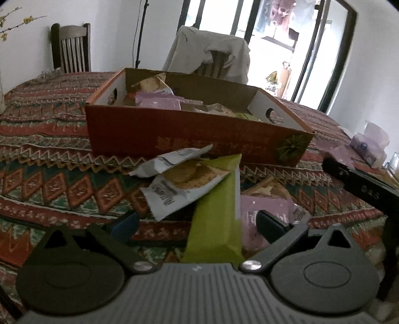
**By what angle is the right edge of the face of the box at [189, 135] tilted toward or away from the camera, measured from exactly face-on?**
8° away

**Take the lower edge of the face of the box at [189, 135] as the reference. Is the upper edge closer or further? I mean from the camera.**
closer

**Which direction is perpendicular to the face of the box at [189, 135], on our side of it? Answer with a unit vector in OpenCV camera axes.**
[0.15, 0.67, -0.72]

